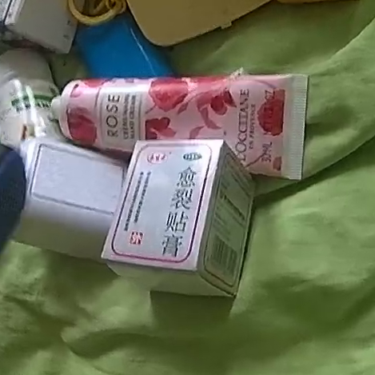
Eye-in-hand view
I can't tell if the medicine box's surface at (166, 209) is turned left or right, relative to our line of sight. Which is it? Left.
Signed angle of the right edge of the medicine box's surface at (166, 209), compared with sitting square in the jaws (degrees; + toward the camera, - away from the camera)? 22
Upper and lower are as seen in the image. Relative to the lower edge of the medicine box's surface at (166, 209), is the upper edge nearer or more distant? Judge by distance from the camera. More distant.
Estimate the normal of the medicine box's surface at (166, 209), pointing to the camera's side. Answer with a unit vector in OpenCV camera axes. (-0.41, -0.38, -0.83)
